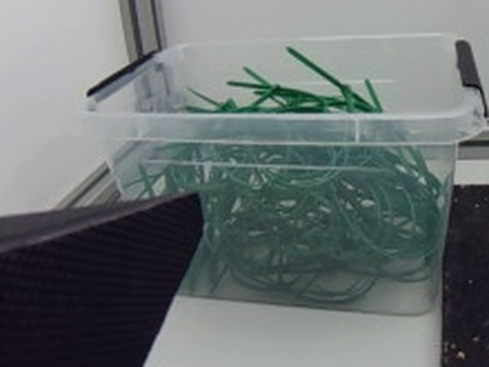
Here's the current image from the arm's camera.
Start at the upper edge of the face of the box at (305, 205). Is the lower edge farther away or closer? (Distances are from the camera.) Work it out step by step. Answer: Normal (right, down, forward): [-0.33, 0.60, -0.73]
Result: farther away
